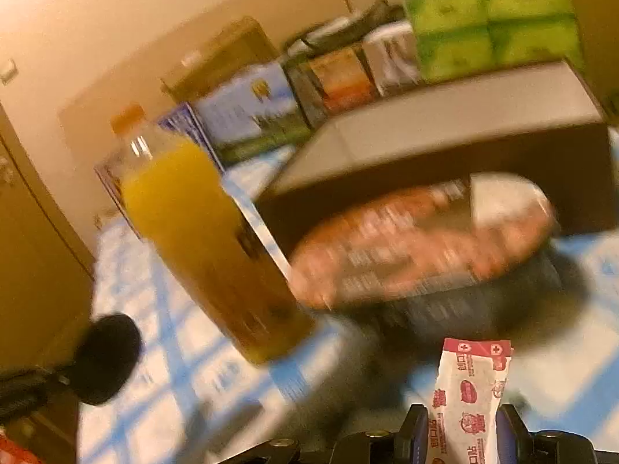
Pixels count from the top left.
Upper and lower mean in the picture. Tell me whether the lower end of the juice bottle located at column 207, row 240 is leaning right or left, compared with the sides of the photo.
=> Right
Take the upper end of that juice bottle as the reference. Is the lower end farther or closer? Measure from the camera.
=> Farther
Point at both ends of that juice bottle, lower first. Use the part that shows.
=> column 288, row 352 and column 138, row 124
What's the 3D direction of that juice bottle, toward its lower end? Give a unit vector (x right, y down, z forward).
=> x=0.48, y=0.81, z=0.34
